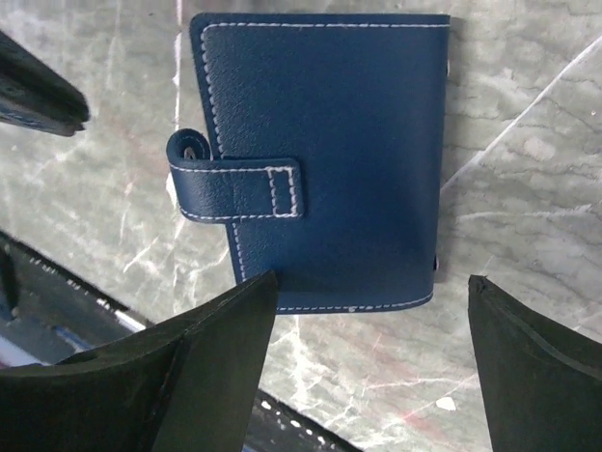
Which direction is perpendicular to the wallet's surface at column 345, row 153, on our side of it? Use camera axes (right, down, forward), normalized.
(-0.05, 0.43, -0.90)

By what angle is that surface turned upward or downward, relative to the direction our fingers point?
Upward by 24°

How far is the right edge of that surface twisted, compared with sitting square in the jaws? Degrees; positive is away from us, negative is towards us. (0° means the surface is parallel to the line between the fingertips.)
8

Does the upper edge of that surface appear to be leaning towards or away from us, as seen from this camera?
Towards us

